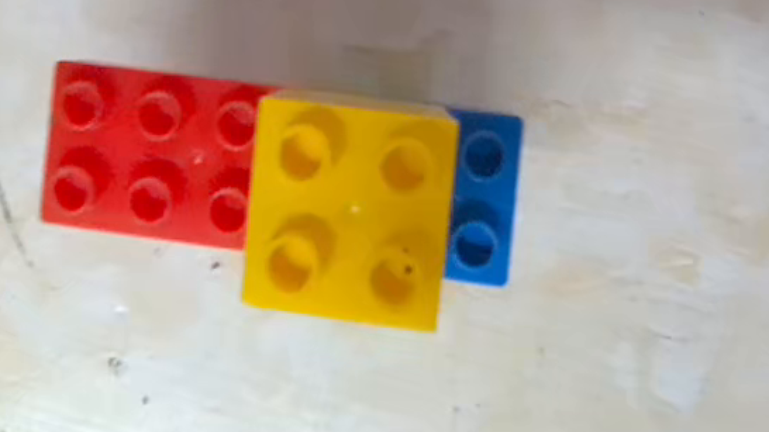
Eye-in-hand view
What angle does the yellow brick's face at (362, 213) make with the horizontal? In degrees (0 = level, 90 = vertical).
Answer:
3°
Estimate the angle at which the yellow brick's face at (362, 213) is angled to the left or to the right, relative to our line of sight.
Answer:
2° to the right
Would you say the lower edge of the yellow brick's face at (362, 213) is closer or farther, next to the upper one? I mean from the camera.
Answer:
farther
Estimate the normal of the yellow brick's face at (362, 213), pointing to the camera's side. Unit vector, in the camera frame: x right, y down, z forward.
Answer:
(0.05, 0.18, -0.98)
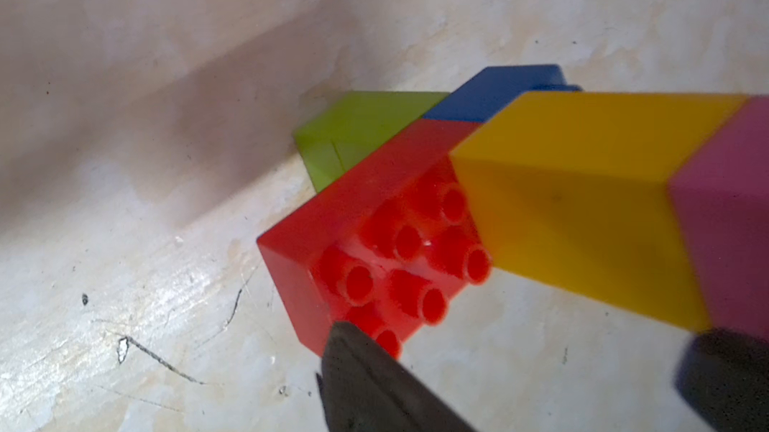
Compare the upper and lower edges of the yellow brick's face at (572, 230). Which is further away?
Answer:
the lower edge
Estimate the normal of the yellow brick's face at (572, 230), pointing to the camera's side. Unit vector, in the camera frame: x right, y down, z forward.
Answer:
(-0.61, 0.52, -0.60)
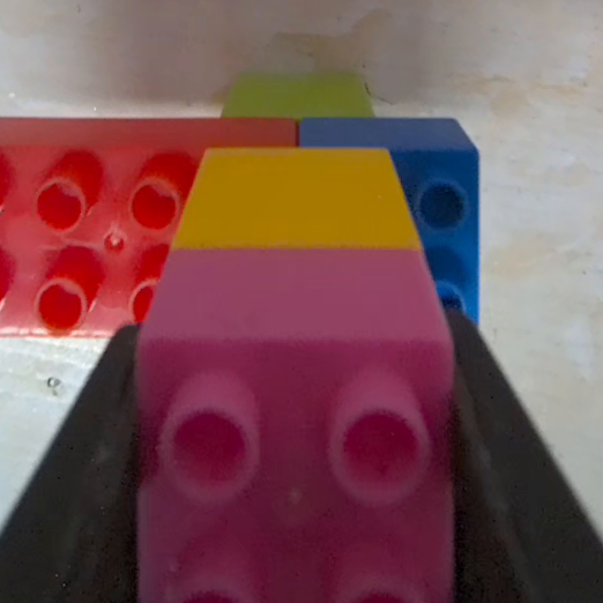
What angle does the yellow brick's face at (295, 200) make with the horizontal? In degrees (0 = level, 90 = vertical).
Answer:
87°
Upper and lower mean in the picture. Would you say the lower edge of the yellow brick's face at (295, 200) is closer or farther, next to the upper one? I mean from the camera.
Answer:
closer
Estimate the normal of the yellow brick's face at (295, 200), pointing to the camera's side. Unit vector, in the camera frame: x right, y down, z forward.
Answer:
(0.03, -0.87, -0.49)
